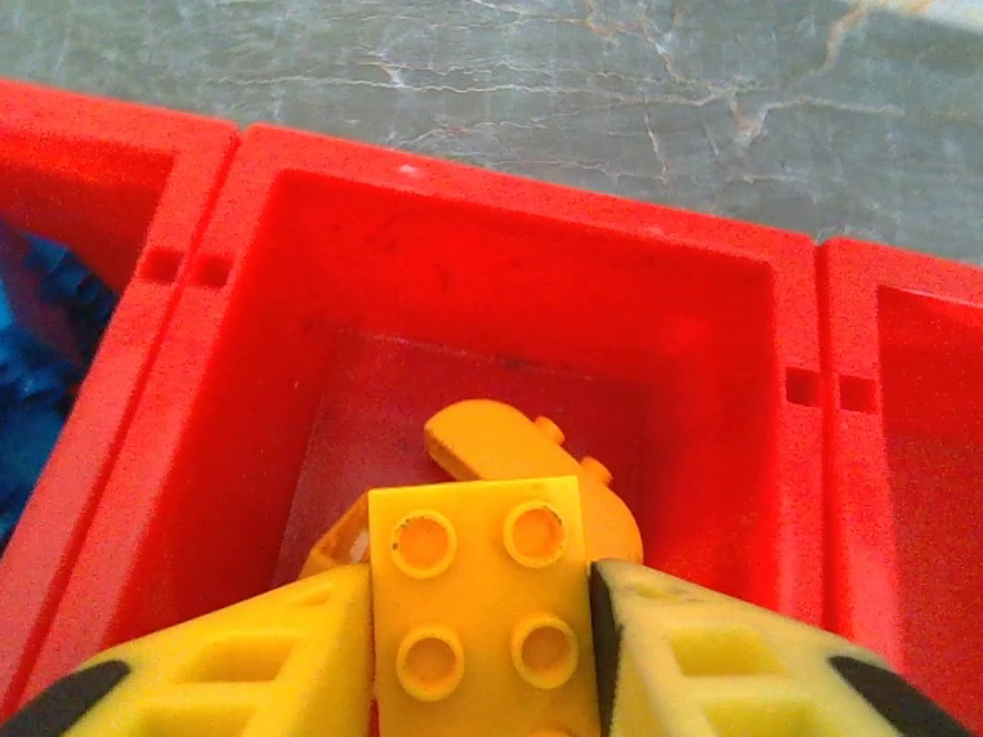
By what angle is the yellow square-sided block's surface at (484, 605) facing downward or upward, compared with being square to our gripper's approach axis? Up by 38 degrees.
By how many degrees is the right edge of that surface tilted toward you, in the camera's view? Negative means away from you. -2
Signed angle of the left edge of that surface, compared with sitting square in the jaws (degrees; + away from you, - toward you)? -4
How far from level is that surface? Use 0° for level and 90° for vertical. 8 degrees.
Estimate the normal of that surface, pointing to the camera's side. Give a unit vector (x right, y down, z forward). x=0.05, y=-0.22, z=-0.97
